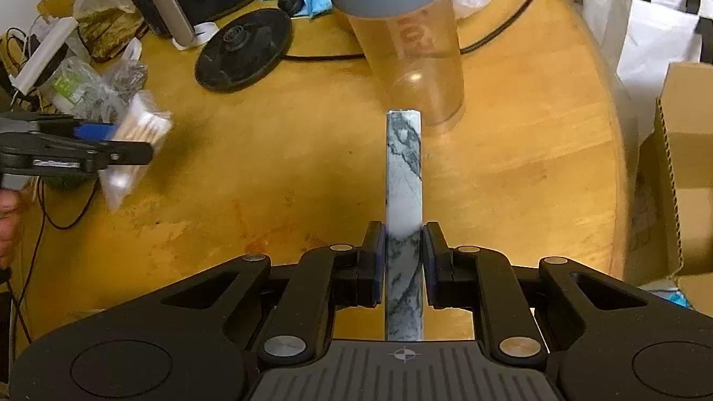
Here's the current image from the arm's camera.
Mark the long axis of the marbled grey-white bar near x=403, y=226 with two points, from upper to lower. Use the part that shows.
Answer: x=402, y=110 and x=405, y=341
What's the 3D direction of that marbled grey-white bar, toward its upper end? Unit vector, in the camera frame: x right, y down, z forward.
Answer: x=0.03, y=-0.96, z=0.28
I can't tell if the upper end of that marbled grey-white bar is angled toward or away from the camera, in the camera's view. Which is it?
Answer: away
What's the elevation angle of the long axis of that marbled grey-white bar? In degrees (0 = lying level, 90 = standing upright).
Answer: 9 degrees
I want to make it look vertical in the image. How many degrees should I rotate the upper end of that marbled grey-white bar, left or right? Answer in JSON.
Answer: {"turn": "right", "degrees": 1}
